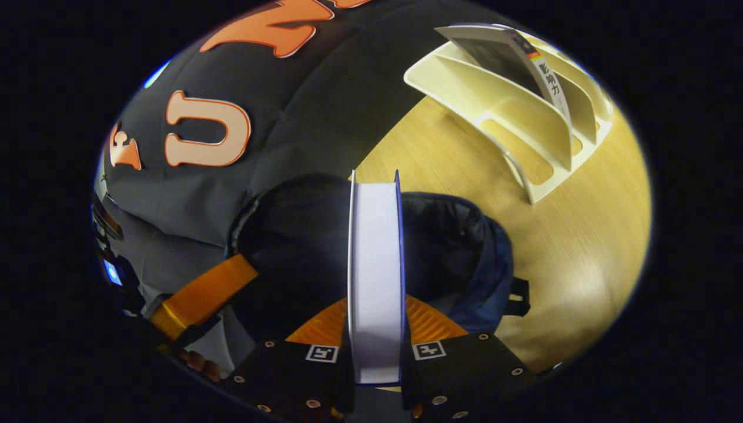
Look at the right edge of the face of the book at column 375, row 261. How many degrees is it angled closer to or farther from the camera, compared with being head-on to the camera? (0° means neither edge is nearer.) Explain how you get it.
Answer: Normal (right, down, forward): (0.00, -0.41, -0.91)
Result: farther from the camera by 1°
